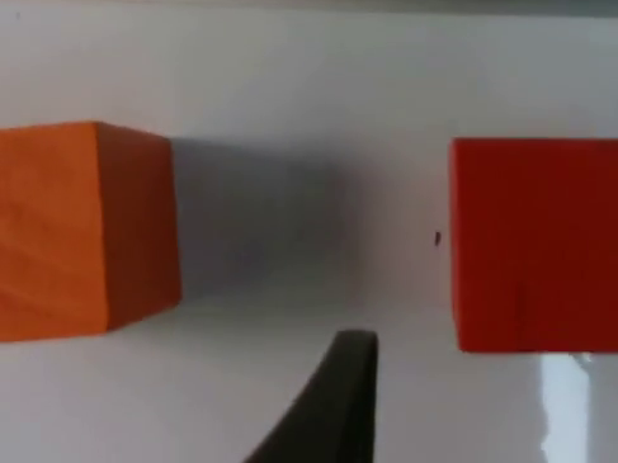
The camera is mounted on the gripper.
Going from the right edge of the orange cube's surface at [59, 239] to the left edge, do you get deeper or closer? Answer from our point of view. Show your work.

Normal (right, down, forward): [-0.14, 0.03, -0.99]
Result: Deeper

